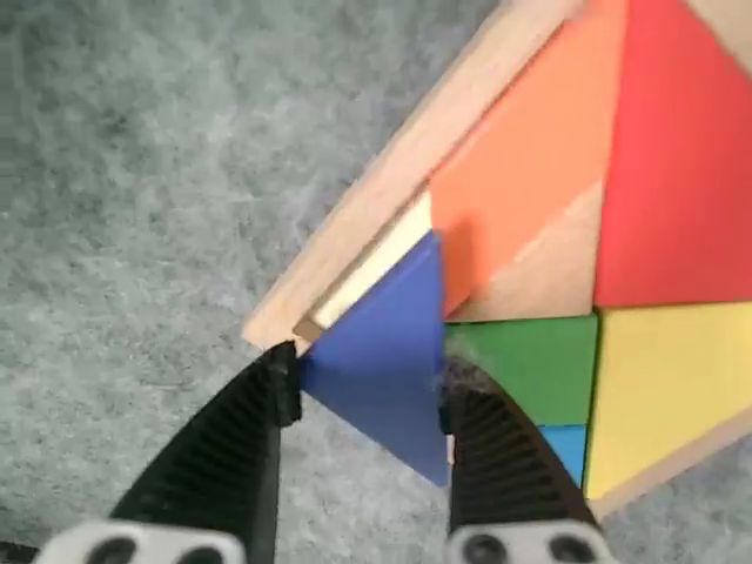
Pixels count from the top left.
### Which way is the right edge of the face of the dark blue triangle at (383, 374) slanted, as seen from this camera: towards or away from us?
Towards

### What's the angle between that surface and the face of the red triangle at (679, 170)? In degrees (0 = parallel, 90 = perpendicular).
5 deg

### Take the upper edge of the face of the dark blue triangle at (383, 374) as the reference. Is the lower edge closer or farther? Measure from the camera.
Farther

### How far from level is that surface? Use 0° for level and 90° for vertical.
5 deg

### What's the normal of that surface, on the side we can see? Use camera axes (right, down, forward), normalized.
(-0.17, 0.49, -0.85)

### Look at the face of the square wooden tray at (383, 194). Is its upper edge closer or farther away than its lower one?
Closer

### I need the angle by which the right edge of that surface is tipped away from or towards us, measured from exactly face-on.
Towards by 6 deg

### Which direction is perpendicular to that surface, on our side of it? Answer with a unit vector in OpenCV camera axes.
(-0.11, 0.47, -0.88)

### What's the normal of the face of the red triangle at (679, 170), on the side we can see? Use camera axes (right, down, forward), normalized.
(-0.09, 0.51, -0.85)

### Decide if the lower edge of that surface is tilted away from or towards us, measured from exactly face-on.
Away

